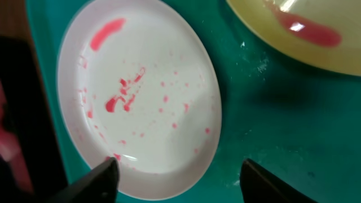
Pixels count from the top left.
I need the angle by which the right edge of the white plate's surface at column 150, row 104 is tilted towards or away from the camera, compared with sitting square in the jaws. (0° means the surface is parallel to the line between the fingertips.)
Towards the camera by 27°
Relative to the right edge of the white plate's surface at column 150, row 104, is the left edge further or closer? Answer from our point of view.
Further
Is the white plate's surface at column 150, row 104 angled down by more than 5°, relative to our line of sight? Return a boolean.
True
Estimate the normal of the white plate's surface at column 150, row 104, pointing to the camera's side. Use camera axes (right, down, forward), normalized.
(-0.45, 0.19, -0.87)
